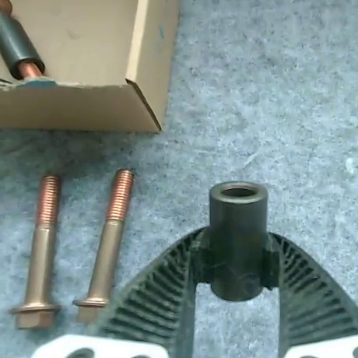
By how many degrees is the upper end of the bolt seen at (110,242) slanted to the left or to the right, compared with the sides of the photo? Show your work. Ends: upper (126,169); lower (92,323)
Result: 12° right
